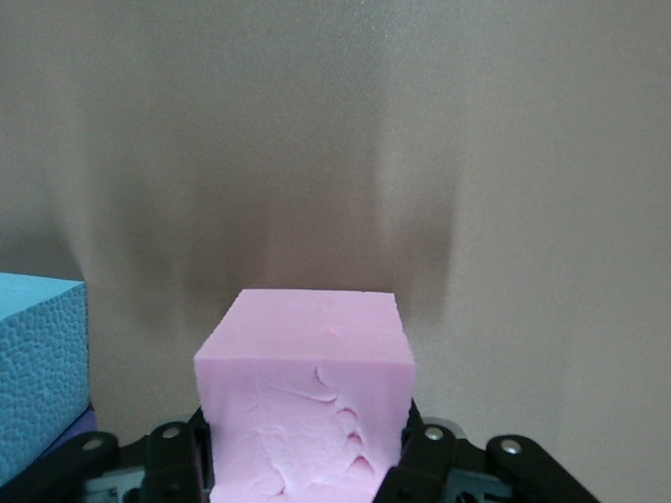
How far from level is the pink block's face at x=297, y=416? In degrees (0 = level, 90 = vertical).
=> 4 degrees
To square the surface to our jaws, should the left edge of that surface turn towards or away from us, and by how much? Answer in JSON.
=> {"turn": "none", "degrees": 0}
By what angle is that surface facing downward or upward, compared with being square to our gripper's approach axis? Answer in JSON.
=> {"direction": "down", "degrees": 11}
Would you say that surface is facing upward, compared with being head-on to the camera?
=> no
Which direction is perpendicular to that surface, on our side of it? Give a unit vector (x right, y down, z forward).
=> [0.00, 0.27, -0.96]
